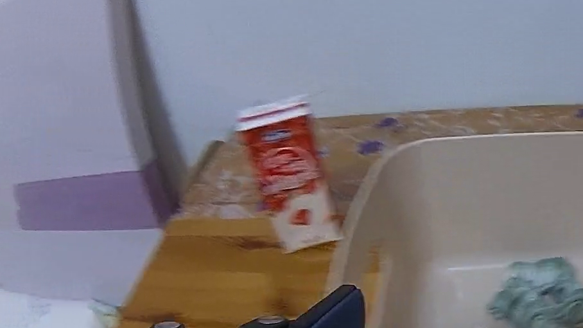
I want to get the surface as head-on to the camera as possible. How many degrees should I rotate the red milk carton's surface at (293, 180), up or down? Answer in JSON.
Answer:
{"turn": "up", "degrees": 33}
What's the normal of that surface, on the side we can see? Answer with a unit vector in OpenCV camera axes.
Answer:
[0.05, 0.52, -0.85]
